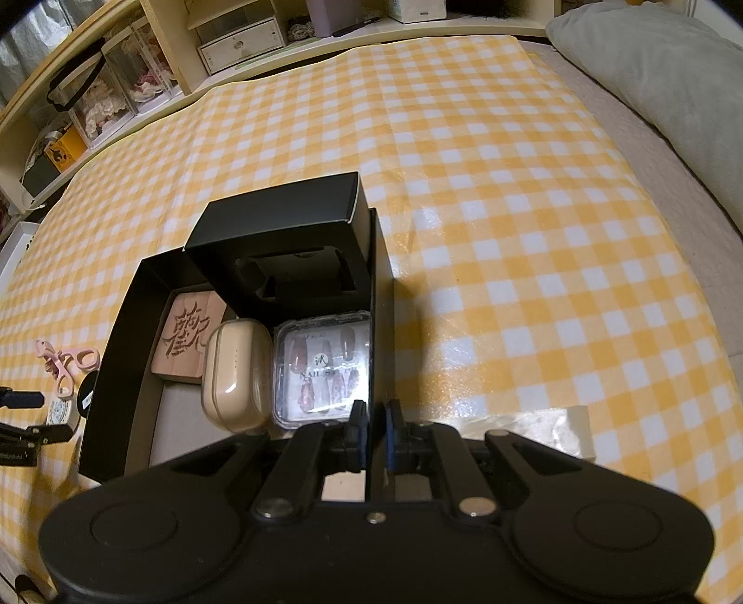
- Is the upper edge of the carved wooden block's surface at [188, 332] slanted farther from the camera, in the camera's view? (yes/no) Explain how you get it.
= Normal (right, down, forward): x=-0.20, y=-0.52, z=-0.83
Result: yes
